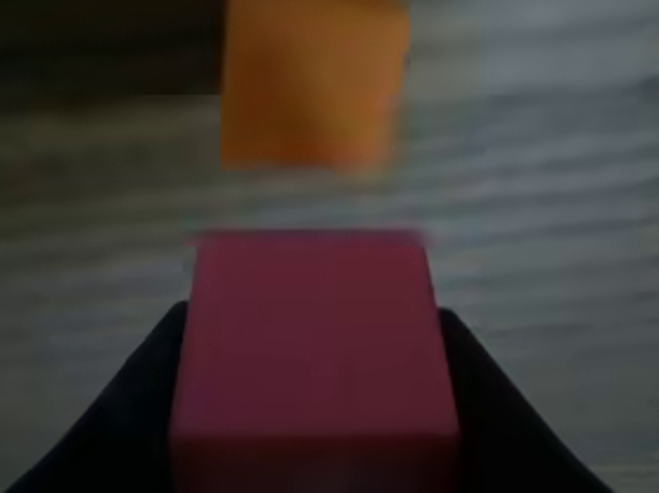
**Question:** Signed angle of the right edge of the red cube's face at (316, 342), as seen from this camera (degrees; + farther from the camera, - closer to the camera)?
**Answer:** 2

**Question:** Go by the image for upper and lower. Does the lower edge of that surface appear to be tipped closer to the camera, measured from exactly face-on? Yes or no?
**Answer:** yes

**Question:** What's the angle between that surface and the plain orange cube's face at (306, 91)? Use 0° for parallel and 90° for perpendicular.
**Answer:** 78 degrees

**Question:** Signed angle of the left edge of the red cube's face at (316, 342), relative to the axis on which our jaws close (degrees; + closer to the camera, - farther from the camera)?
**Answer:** 3

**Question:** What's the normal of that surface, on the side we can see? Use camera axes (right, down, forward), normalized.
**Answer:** (0.04, -0.72, -0.69)

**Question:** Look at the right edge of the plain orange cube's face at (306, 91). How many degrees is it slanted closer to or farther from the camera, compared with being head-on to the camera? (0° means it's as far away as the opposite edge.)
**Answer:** 3 degrees farther

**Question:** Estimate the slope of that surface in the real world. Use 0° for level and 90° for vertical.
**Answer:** 4 degrees

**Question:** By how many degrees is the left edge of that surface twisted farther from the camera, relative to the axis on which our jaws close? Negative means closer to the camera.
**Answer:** -8

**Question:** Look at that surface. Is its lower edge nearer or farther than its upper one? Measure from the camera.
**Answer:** farther

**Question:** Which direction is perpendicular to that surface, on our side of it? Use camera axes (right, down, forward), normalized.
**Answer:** (0.08, 0.53, -0.84)

